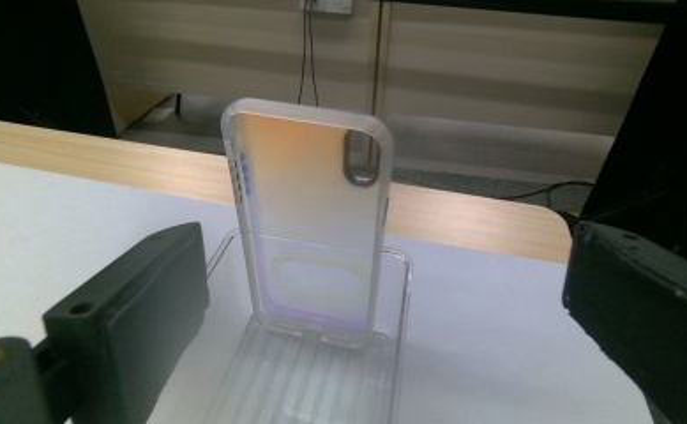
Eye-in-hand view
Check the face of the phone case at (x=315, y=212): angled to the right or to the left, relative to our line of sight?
Left

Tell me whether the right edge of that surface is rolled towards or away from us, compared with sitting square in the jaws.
Towards

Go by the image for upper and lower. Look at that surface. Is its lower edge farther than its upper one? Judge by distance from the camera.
Yes

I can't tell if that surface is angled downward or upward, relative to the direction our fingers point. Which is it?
Down

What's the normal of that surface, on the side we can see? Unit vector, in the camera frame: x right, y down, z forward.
[-0.18, 0.62, -0.76]

